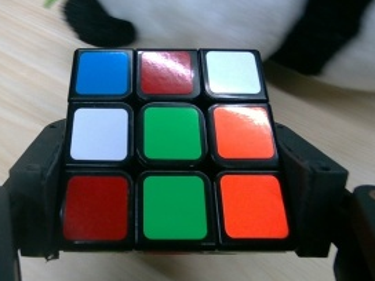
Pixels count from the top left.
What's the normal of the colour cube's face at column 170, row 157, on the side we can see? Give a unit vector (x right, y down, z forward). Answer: (0.16, -0.34, -0.93)
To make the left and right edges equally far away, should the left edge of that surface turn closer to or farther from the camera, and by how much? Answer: Turn it 7 degrees farther from the camera.
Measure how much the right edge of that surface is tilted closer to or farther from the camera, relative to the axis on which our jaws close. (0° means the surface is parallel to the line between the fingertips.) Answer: 0 degrees.
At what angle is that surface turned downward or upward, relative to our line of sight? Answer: 17 degrees upward.
